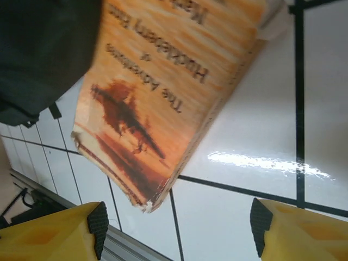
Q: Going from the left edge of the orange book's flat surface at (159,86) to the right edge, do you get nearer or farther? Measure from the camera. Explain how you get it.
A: Normal (right, down, forward): x=-0.58, y=0.32, z=-0.75
Result: nearer
